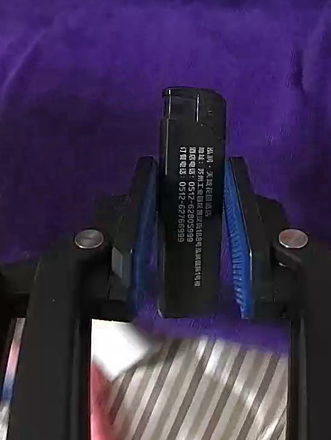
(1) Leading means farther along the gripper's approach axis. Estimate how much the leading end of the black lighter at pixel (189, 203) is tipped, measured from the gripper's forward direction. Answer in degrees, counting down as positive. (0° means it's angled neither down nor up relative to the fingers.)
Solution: -51
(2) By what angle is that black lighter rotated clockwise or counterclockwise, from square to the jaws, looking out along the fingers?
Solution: 2° clockwise
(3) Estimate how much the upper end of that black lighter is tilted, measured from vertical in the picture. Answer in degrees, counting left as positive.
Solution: -2
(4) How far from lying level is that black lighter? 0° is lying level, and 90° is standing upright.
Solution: 10°
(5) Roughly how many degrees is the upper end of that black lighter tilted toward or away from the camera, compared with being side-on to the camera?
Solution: 4° away
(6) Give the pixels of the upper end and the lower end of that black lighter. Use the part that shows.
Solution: (193, 87) and (185, 317)
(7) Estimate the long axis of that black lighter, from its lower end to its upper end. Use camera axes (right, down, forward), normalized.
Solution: [0.05, -1.00, 0.02]
